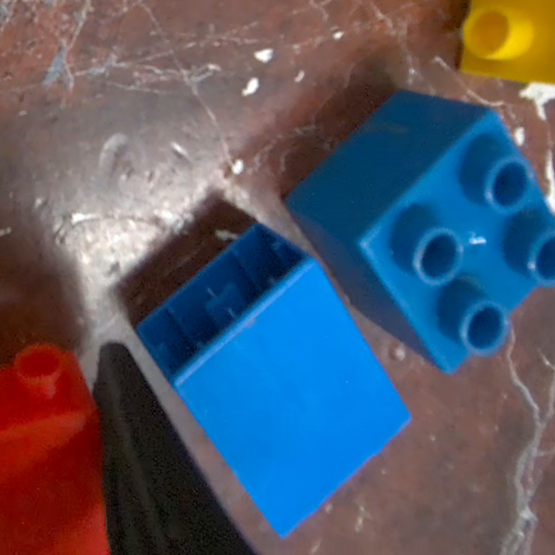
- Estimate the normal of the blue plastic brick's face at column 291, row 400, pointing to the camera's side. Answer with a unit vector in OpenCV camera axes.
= (0.54, 0.41, -0.73)
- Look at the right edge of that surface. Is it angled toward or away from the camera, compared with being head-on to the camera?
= away from the camera
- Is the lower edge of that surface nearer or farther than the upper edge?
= farther
